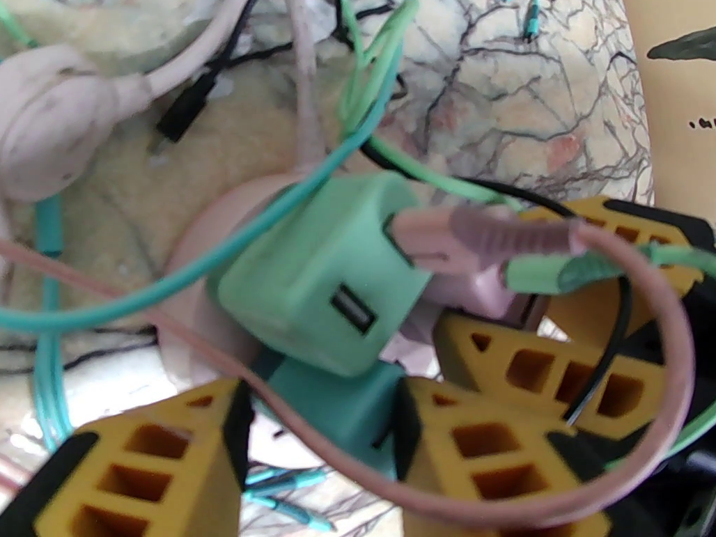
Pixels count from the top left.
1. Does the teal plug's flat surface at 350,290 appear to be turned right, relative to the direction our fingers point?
Yep.
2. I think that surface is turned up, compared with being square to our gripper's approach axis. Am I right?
Yep.
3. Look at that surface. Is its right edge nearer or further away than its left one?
Further away.
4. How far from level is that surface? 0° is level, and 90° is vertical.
4°.
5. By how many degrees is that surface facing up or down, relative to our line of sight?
9° down.
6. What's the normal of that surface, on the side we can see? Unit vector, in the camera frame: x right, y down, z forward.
x=0.59, y=0.09, z=-0.80
